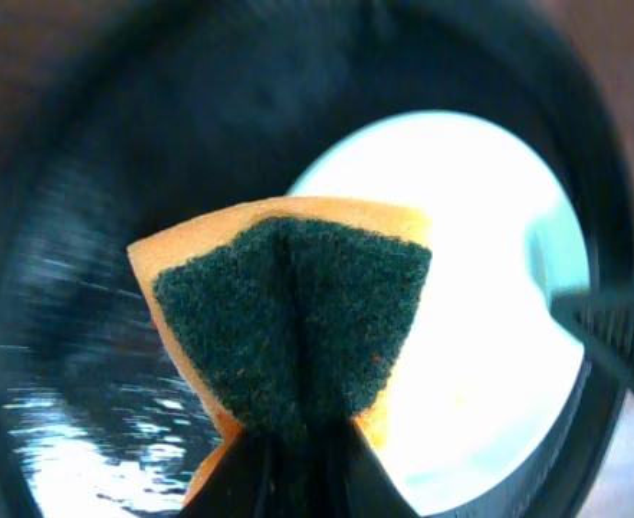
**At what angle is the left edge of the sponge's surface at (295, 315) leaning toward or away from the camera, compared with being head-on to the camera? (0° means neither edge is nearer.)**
0°.

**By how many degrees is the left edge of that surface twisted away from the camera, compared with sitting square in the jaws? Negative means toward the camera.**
-1

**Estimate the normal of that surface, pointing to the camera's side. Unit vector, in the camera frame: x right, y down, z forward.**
[0.05, 0.04, -1.00]

